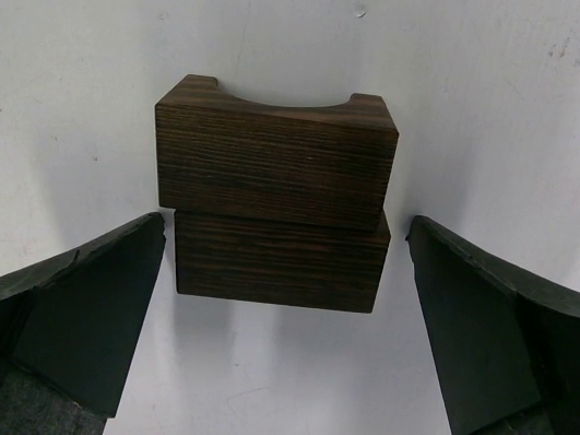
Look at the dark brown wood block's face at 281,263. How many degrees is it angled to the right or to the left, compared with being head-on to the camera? 5° to the left
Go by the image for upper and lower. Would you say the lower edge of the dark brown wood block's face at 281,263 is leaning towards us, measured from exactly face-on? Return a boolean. False
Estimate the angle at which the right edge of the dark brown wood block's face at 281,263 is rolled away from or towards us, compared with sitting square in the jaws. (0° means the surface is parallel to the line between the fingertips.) 1° towards us
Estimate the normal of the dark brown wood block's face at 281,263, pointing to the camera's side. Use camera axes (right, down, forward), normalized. [-0.05, 0.55, -0.83]
